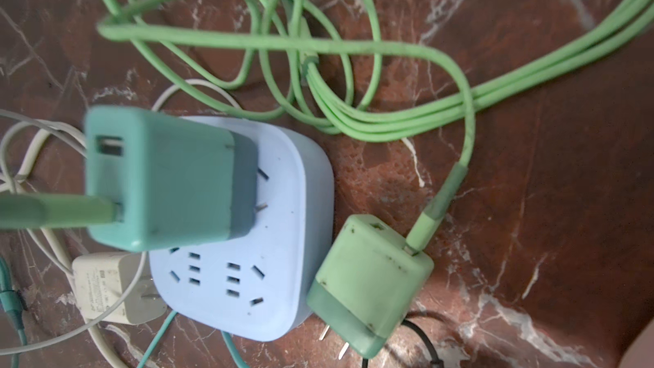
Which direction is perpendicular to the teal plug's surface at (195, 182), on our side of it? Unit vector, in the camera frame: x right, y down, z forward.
[0.89, 0.10, -0.44]
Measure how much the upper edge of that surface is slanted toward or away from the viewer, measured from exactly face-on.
Toward by 6°.
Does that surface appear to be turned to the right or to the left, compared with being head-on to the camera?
Right.
